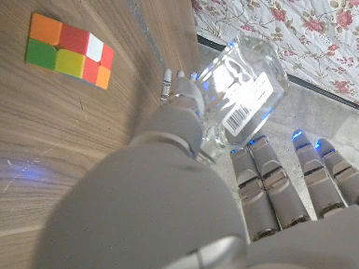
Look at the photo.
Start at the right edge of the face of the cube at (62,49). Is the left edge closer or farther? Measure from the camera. farther
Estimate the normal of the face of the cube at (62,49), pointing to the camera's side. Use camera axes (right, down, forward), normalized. x=-0.24, y=-0.05, z=-0.97
